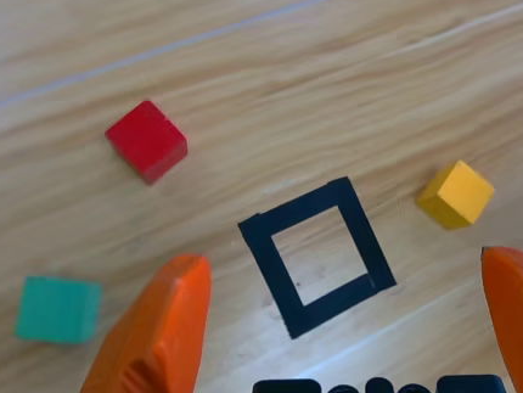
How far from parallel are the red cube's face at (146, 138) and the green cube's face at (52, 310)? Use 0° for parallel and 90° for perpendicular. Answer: 5°
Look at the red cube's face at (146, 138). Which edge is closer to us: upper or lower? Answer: lower
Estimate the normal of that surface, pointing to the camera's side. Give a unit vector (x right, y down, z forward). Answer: x=0.08, y=-0.13, z=-0.99
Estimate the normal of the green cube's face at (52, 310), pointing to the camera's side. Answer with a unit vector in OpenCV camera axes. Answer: x=0.13, y=-0.20, z=-0.97
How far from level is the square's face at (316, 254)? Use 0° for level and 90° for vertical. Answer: 0°
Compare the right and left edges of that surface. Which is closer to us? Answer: left
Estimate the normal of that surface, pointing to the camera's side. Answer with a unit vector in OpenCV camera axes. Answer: x=0.12, y=-0.20, z=-0.97
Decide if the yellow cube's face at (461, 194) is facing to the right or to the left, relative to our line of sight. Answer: right
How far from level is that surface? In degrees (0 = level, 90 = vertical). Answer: 2°
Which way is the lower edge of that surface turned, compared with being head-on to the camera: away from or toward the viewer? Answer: toward
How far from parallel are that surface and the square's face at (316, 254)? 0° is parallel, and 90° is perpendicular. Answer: 2°
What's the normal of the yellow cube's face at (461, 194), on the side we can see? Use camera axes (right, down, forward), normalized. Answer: x=0.11, y=-0.17, z=-0.98
